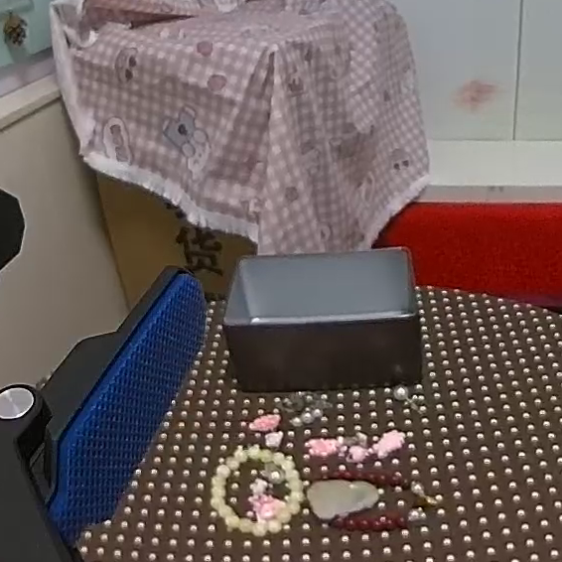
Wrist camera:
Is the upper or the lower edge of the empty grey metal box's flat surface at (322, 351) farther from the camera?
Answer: the lower edge
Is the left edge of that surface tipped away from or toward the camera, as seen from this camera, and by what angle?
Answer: away from the camera by 3 deg
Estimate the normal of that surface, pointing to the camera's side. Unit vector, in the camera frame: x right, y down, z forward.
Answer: [-0.10, 0.55, -0.83]
